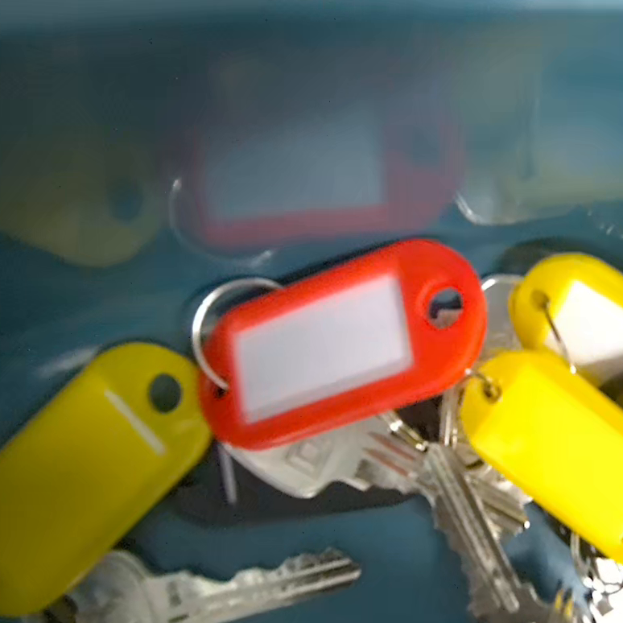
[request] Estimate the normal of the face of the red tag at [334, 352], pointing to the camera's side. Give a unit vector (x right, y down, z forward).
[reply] x=-0.49, y=-0.11, z=-0.87
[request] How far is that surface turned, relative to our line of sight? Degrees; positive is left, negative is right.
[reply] 27
